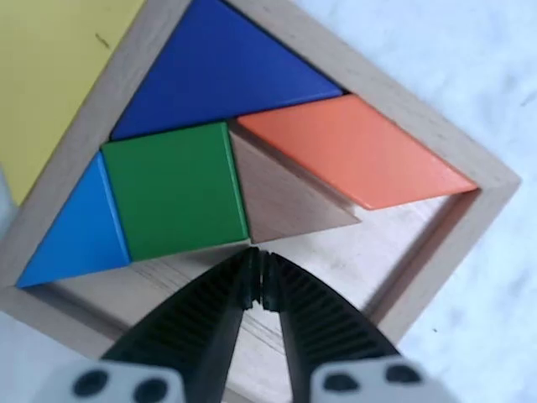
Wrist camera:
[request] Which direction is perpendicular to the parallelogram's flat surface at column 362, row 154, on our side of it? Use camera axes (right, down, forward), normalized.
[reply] x=0.07, y=0.16, z=-0.98
